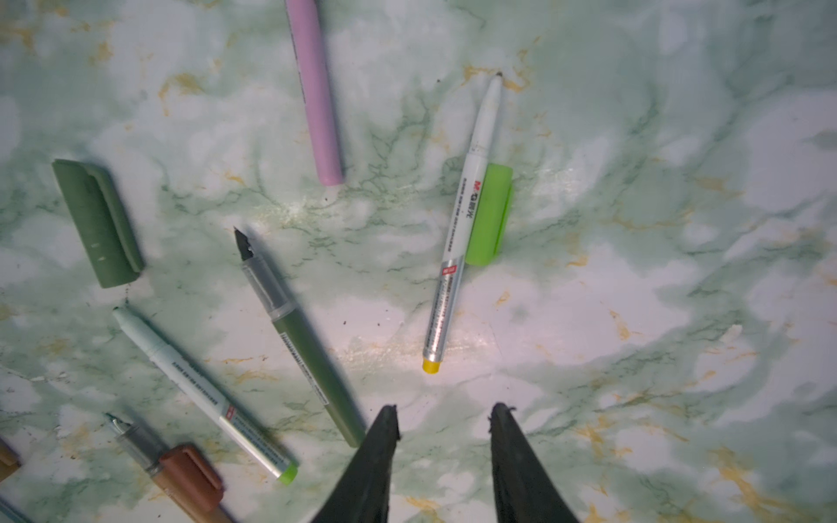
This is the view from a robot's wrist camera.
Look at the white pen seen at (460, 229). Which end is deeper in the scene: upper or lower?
Lower
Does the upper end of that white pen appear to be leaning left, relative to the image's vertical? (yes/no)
No
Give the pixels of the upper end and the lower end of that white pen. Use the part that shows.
(496, 72) and (428, 373)
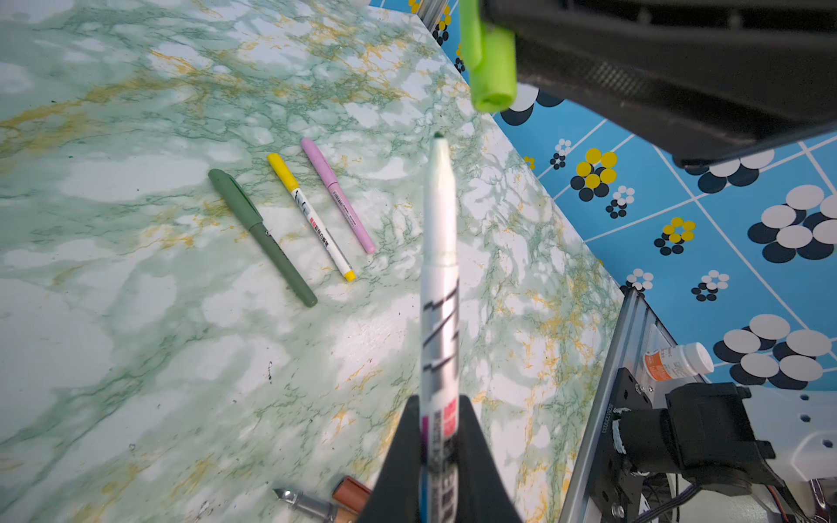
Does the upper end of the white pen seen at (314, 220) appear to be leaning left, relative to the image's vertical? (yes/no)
Yes
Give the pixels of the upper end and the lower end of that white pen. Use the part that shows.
(271, 153) and (353, 280)
